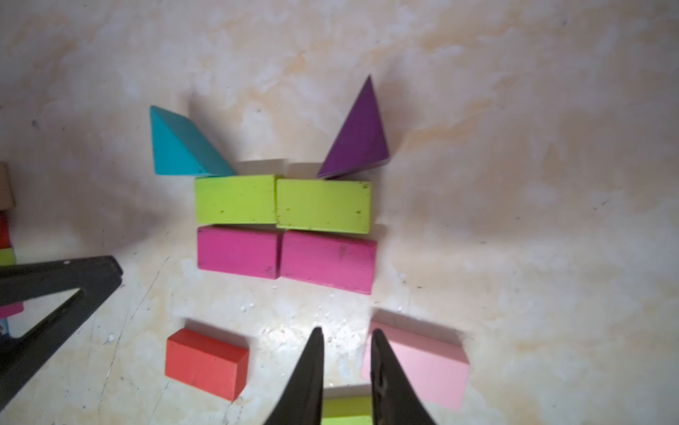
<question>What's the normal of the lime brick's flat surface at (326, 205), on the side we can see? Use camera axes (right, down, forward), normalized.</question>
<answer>x=-0.21, y=0.09, z=-0.97</answer>
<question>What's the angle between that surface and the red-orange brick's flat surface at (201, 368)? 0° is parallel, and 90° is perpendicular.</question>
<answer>0 degrees</answer>
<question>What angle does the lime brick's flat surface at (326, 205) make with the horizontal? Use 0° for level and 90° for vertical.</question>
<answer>0 degrees</answer>
